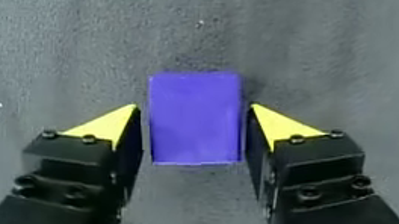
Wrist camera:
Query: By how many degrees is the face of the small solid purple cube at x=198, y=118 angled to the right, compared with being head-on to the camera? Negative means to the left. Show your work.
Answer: Normal (right, down, forward): (-0.02, 0.20, -0.98)
Result: -2
